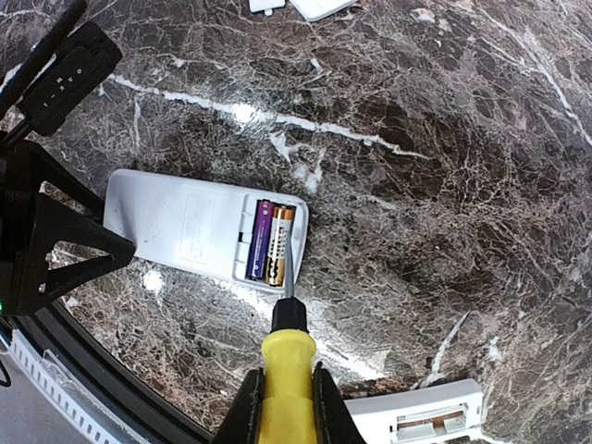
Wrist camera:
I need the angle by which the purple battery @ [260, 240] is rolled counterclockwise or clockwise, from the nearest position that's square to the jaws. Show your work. Ends: upper [267, 200]; lower [253, 280]
Axis, lower to upper (right, down, forward): [0.18, -0.98, -0.09]
Fingers: [-0.02, -0.43, 0.90]
Result: CW by 12°.
